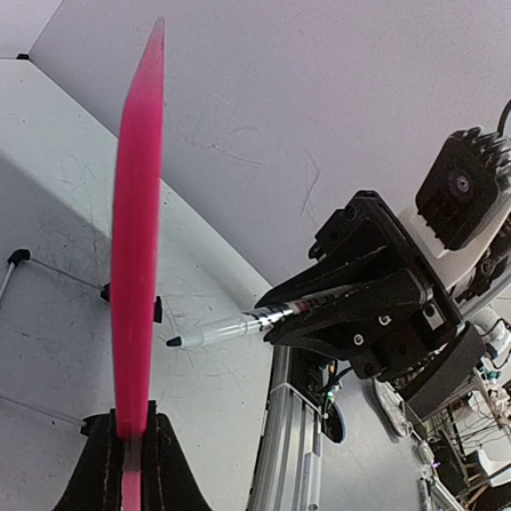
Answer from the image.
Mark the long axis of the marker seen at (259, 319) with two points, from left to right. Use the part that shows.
(167, 346) and (350, 288)
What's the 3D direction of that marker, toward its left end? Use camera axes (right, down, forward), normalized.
x=-0.76, y=0.15, z=-0.63
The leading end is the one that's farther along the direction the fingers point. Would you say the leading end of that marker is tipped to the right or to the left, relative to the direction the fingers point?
right
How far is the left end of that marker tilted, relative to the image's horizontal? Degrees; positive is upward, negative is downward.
-18
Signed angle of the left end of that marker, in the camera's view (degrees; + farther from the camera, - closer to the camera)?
-41
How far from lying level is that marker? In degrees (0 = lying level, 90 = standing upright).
25 deg
